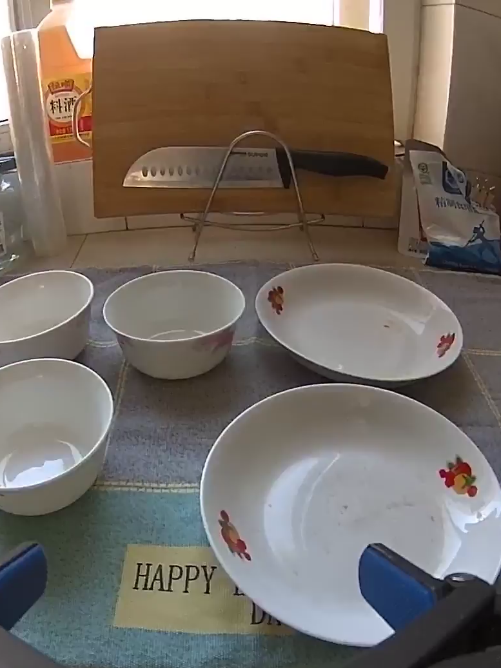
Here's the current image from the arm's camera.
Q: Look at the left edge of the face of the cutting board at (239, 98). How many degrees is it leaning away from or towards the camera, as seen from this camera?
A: 4 degrees towards the camera
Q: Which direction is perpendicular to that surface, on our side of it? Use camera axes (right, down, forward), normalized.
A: (0.09, 0.19, -0.98)
